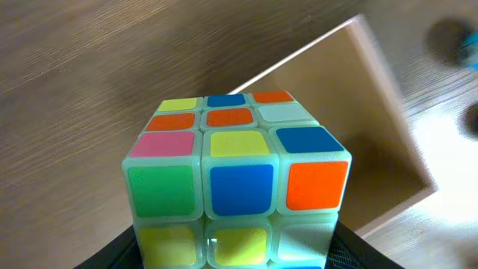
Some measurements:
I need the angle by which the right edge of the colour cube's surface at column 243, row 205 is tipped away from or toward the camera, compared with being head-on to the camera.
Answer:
away by 6 degrees
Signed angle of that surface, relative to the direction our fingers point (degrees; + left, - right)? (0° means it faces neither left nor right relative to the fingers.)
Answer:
-4
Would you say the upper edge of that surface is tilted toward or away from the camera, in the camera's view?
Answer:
toward
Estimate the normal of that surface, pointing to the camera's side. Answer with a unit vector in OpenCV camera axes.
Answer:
(0.06, 0.38, -0.92)
